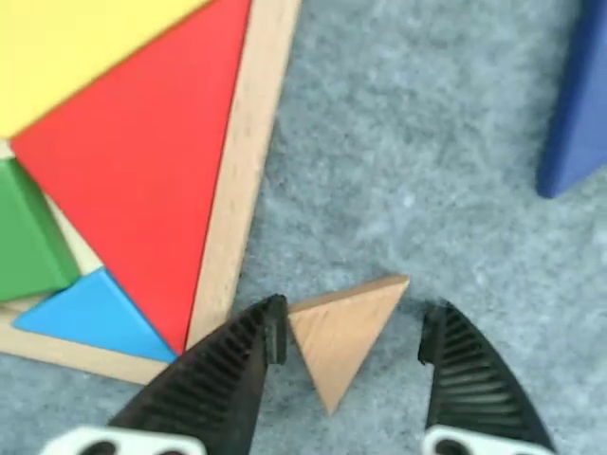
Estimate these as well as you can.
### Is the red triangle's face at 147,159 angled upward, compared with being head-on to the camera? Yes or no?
No.

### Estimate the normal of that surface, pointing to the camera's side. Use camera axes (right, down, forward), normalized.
(-0.03, 0.33, -0.94)

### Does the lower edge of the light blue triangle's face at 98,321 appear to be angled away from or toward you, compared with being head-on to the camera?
Away from me.

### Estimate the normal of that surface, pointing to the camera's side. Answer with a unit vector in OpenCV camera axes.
(-0.04, 0.34, -0.94)

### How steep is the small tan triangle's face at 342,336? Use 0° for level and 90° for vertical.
3 deg.

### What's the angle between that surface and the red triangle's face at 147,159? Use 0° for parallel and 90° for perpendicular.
2 deg.

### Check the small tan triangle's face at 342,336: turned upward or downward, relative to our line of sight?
Downward.

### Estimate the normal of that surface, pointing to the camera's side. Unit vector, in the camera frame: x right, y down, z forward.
(-0.02, 0.35, -0.94)

